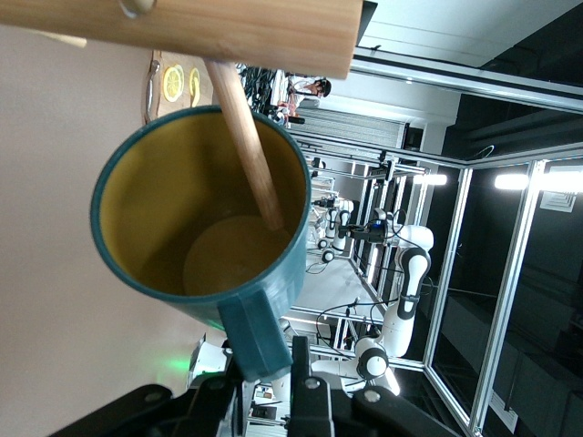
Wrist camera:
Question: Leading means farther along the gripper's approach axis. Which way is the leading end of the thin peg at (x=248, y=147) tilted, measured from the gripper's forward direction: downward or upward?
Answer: Down

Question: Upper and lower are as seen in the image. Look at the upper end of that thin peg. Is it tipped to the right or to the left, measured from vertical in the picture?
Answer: Left

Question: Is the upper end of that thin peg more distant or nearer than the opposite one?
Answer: Nearer

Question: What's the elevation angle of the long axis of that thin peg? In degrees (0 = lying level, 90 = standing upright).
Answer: 21°

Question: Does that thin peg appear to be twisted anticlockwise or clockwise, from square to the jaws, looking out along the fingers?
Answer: Anticlockwise

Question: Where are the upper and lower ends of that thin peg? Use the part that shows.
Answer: (x=216, y=55) and (x=277, y=229)

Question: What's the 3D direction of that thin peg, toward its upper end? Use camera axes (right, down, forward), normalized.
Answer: [-0.24, -0.78, -0.58]

